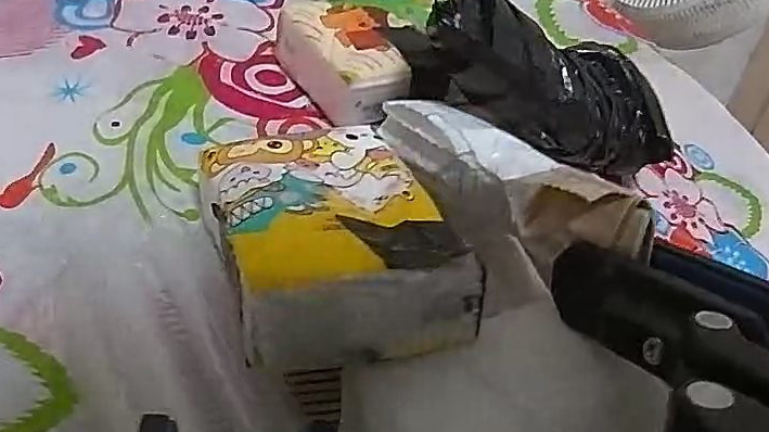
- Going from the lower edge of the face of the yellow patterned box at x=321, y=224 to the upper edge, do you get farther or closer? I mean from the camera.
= farther
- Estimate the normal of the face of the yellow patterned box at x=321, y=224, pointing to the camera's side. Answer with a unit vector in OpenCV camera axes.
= (0.09, -0.82, -0.57)
